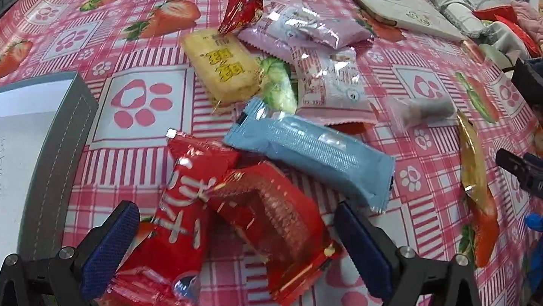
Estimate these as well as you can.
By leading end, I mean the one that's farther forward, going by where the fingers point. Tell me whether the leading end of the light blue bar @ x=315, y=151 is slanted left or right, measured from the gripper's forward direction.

left

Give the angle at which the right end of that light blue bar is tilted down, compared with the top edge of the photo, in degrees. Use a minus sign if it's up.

24

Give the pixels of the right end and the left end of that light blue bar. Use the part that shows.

x=395, y=188 and x=232, y=115

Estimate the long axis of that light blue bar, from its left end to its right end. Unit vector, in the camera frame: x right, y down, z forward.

x=0.91, y=0.41, z=-0.07

